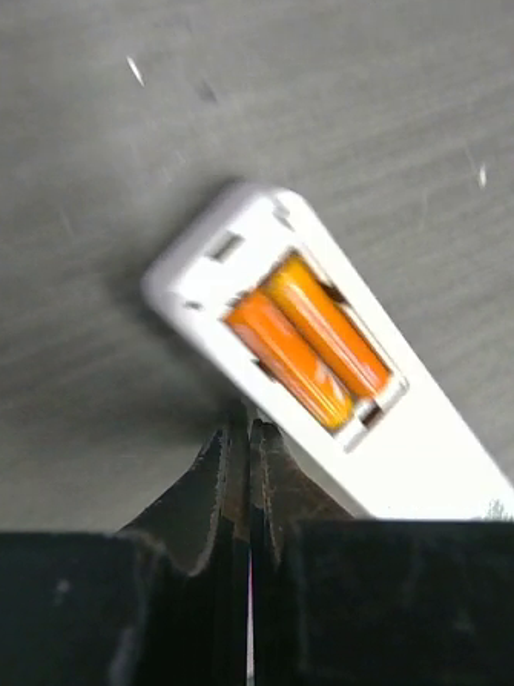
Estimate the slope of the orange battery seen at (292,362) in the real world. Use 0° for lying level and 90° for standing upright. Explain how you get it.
Ends: upper (239,302); lower (346,422)
Axis, lower to upper (right, down, forward): x=-0.59, y=-0.64, z=-0.49
Up: x=0.42, y=0.31, z=-0.85
Result: 2 degrees

